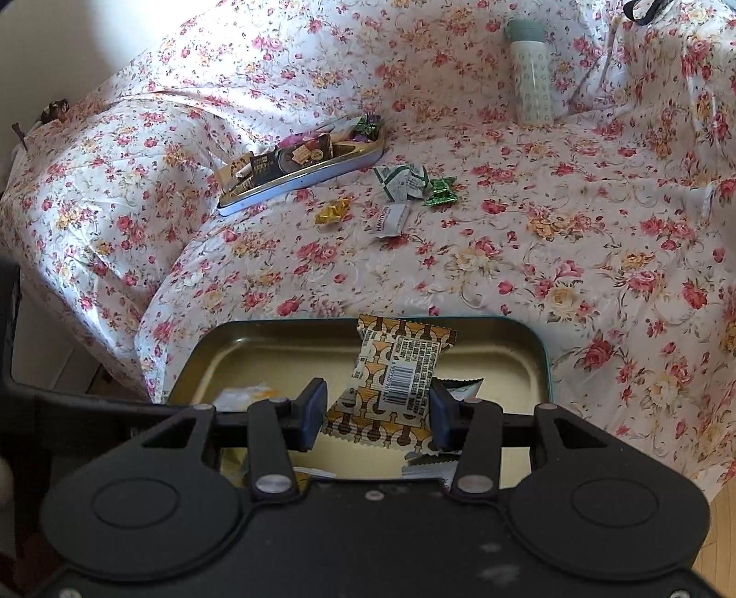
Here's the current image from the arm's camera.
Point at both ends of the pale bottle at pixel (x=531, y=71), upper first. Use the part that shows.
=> (x=522, y=18) and (x=536, y=125)
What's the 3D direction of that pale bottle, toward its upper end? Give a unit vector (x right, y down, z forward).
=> x=-0.16, y=-0.85, z=-0.50
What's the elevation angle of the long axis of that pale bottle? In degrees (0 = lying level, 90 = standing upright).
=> 72 deg.
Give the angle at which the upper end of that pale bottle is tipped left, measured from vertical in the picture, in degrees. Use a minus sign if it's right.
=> 7
